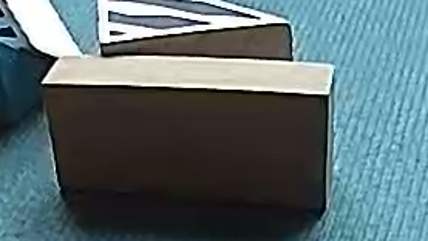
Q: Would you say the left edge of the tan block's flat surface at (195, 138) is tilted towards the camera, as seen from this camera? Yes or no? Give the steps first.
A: Normal (right, down, forward): x=-0.23, y=0.46, z=-0.86
Result: no
